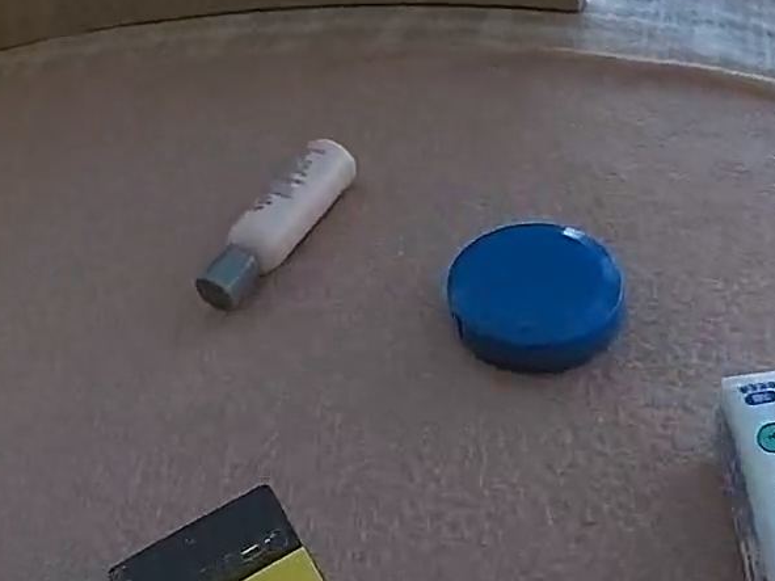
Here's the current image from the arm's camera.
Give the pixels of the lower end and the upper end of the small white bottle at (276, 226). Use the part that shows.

(209, 305) and (346, 149)

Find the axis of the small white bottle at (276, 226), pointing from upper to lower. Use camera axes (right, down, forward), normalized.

[-0.53, 0.70, -0.47]

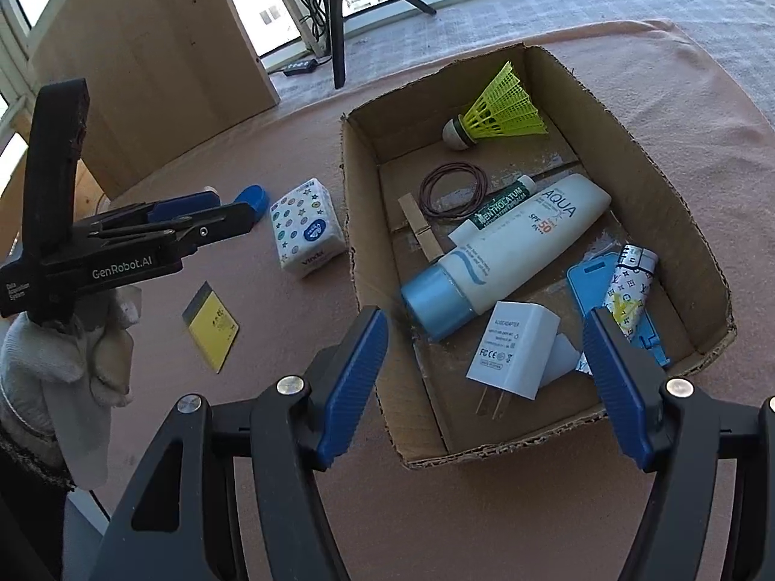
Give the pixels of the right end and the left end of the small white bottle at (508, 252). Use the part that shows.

(599, 182) and (415, 321)

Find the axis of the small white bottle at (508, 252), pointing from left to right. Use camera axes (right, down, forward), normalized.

[0.81, -0.58, -0.07]

